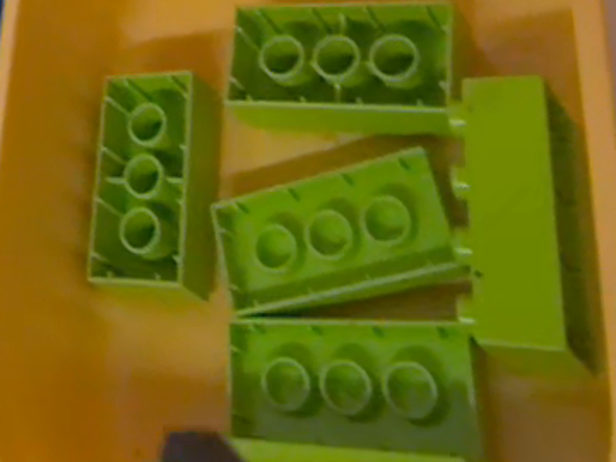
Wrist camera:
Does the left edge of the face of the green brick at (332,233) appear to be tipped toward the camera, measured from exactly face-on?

No

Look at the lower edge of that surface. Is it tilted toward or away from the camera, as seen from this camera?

Toward

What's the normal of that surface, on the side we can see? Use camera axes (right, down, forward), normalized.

x=-0.35, y=-0.25, z=-0.90

